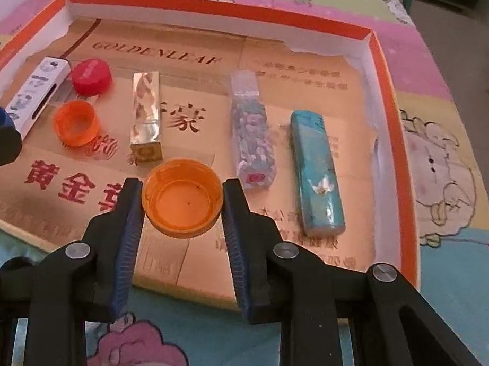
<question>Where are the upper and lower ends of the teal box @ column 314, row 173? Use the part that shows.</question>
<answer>column 301, row 109 and column 325, row 238</answer>
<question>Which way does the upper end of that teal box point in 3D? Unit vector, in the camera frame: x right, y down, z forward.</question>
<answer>x=-0.05, y=-0.88, z=0.47</answer>
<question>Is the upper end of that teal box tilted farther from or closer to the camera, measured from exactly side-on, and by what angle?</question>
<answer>29 degrees farther</answer>
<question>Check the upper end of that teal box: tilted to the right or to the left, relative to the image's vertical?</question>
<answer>left</answer>
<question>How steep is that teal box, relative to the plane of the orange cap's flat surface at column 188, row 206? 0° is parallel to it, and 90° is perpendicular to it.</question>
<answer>5 degrees</answer>
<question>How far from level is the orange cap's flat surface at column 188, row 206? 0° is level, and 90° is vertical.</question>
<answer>10 degrees</answer>
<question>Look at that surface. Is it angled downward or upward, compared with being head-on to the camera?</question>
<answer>up</answer>
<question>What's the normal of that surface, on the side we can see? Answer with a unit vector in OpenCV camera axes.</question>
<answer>x=0.02, y=-0.40, z=-0.92</answer>
